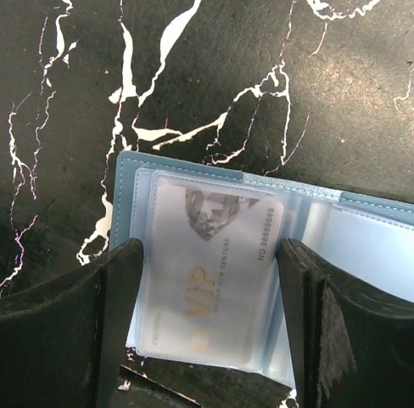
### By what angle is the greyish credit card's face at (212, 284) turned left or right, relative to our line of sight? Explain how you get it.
Normal (right, down, forward): [-0.11, 0.28, -0.95]
Result: 6 deg left

